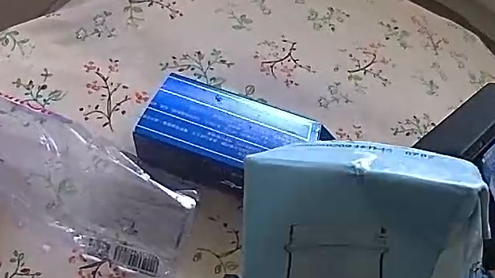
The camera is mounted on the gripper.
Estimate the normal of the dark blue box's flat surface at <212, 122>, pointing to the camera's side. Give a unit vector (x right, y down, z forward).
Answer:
x=0.22, y=-0.55, z=-0.80
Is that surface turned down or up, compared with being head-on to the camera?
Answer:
up
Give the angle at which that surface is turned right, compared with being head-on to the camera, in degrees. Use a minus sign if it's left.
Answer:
12
